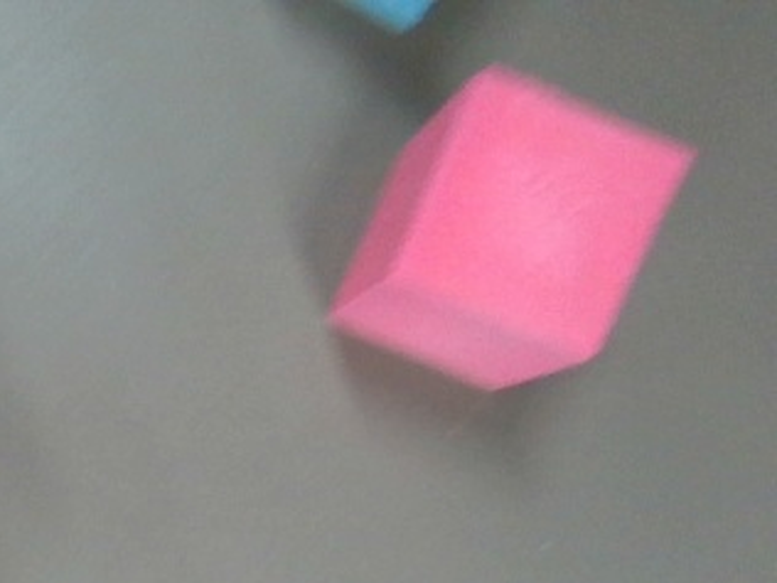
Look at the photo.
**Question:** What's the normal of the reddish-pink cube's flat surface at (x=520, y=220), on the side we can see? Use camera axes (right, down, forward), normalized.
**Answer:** [0.32, -0.23, -0.92]

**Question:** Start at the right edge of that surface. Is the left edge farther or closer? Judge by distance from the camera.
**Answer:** Closer.

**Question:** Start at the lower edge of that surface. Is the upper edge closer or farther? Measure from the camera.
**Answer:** Farther.

